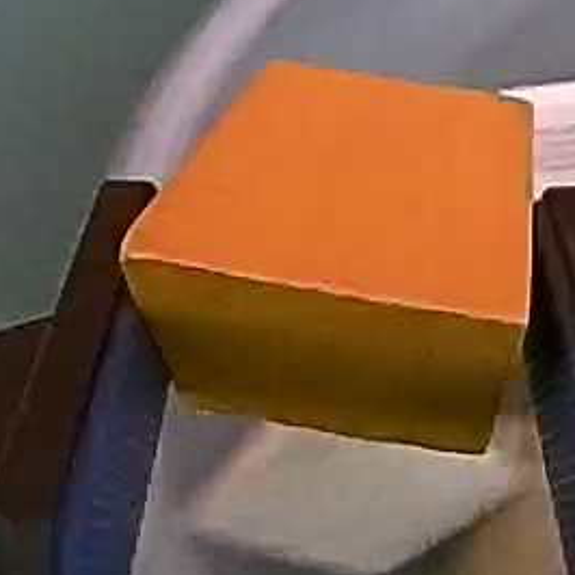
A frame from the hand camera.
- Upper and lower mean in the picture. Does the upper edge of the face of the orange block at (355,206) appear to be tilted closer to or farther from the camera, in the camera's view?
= Farther
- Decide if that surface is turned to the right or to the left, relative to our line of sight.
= Right
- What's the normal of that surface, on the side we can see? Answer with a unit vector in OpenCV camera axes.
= x=0.07, y=-0.80, z=-0.60
